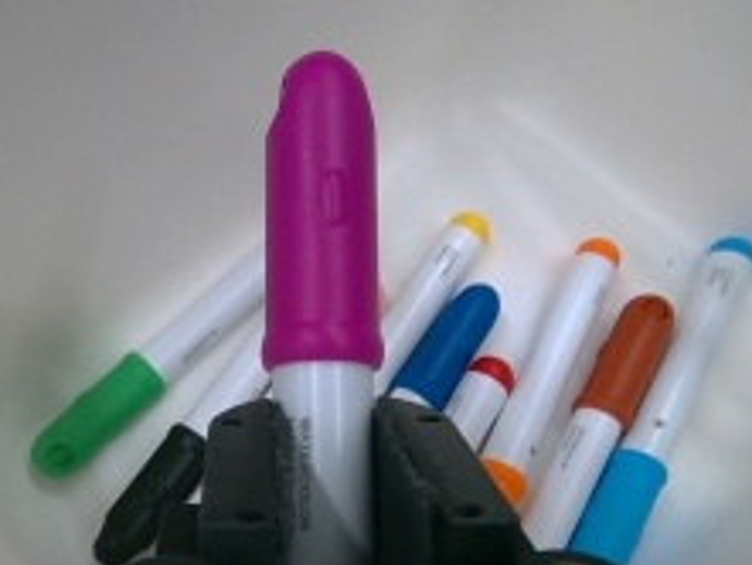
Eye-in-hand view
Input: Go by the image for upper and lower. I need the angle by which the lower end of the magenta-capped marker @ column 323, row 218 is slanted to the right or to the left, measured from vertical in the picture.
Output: 1° left
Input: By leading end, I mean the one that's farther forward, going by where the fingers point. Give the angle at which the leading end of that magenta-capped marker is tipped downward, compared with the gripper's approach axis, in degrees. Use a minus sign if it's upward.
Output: -65
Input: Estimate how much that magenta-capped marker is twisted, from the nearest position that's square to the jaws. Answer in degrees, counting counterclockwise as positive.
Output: -2
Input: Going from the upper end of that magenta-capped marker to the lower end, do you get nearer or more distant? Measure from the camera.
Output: nearer
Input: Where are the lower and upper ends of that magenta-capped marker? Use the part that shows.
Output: column 321, row 369 and column 326, row 52
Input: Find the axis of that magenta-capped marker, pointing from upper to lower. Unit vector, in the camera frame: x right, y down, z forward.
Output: x=0.00, y=0.96, z=-0.29
